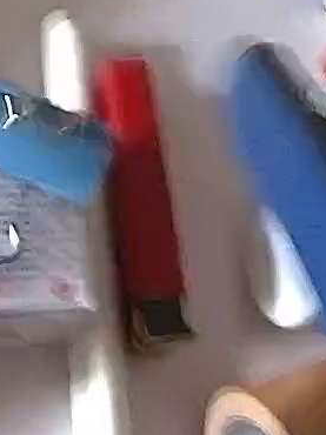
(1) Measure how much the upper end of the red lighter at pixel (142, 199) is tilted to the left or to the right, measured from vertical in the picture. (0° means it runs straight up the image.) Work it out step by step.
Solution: Ends: upper (121, 54); lower (159, 343)
Result: left by 7 deg
